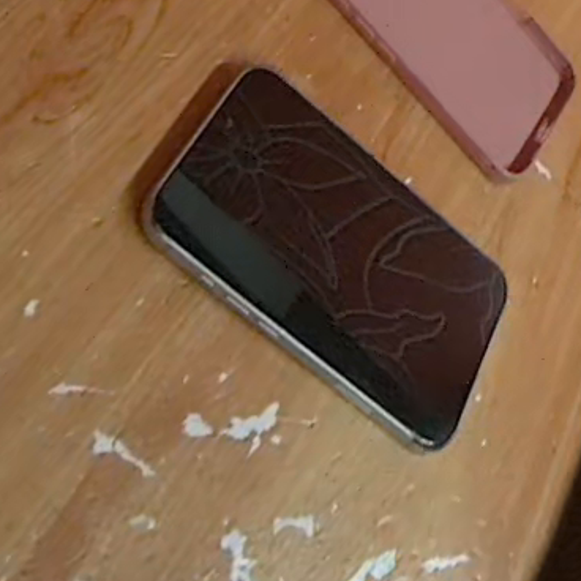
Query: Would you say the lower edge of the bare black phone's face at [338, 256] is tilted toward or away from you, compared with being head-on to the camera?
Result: Toward
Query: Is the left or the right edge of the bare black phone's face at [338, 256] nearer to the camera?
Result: Left
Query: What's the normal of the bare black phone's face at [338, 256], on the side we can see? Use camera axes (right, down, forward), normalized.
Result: [0.47, -0.22, -0.86]
